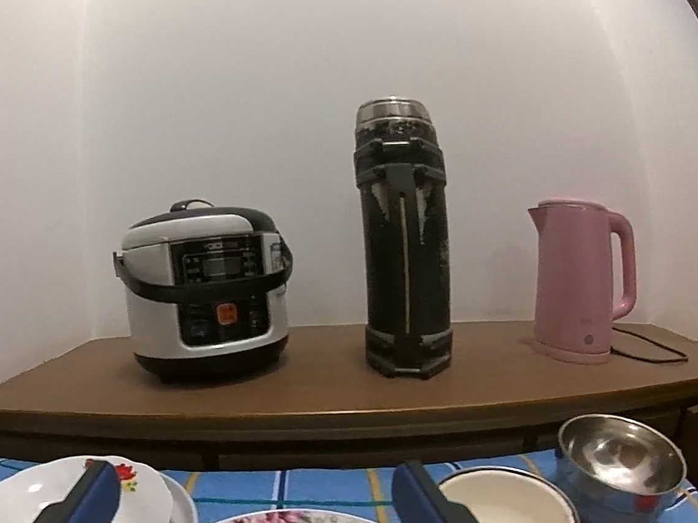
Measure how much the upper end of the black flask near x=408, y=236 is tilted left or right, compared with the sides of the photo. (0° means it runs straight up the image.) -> 4° left.
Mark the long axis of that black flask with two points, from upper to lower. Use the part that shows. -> x=390, y=97 and x=411, y=378
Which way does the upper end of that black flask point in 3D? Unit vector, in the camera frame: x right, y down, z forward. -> (-0.06, -1.00, -0.02)
